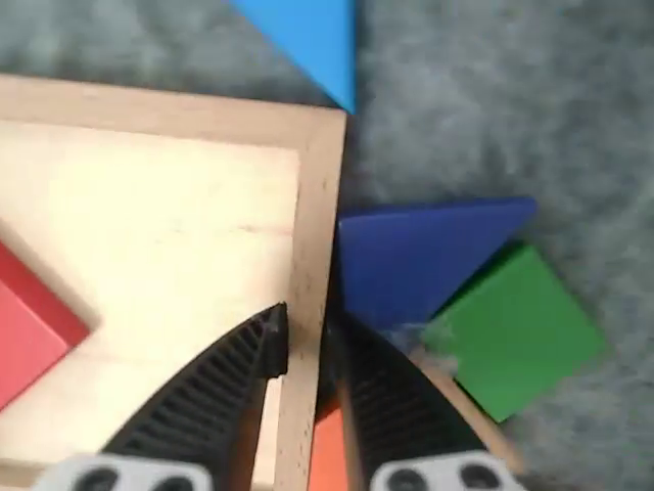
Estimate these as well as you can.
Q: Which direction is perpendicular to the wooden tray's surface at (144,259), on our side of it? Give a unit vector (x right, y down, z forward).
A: (-0.05, 0.31, -0.95)
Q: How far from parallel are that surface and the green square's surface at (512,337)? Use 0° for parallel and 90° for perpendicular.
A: 2°.
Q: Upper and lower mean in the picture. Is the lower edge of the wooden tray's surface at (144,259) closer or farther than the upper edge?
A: Farther.
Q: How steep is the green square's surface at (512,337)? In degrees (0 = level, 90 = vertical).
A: 2°.
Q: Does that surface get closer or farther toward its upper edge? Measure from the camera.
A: Closer.
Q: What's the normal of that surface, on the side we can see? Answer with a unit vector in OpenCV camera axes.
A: (-0.08, 0.29, -0.95)
